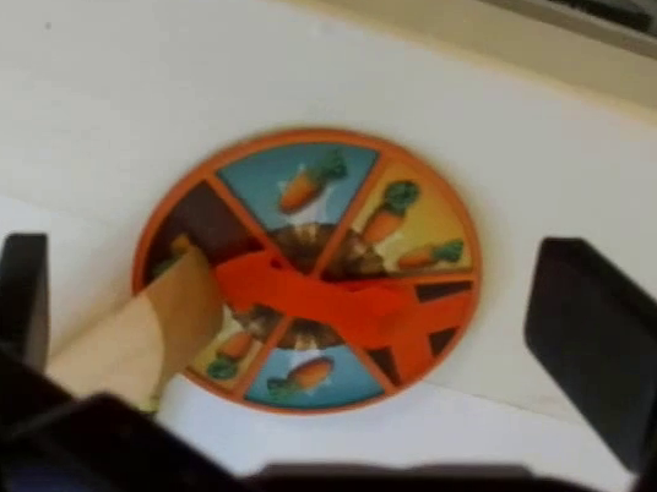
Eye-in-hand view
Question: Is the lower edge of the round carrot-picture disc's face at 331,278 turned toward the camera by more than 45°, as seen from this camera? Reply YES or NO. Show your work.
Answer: Normal (right, down, forward): [0.14, 0.54, -0.83]
Result: NO

